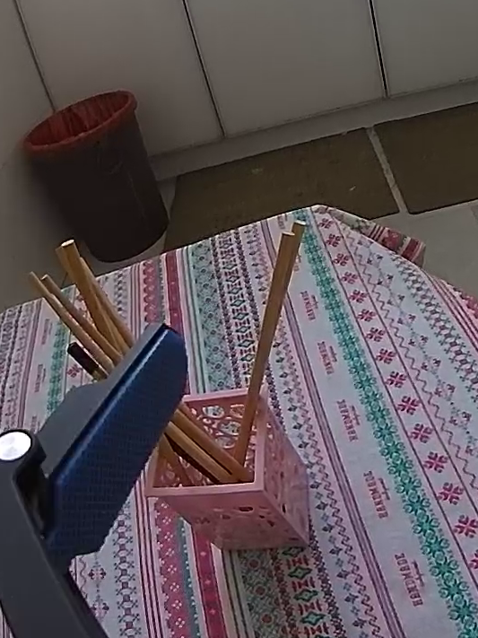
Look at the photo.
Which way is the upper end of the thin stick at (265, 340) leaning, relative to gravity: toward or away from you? away
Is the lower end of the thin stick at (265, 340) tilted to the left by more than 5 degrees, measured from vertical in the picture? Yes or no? yes
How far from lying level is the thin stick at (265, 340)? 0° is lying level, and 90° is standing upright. 52 degrees
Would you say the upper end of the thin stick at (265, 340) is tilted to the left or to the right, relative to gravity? right
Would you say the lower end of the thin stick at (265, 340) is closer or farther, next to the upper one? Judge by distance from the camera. farther
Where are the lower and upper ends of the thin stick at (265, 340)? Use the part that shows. (239, 461) and (296, 220)
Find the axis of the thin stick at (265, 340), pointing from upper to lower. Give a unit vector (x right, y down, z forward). (-0.22, 0.90, 0.39)
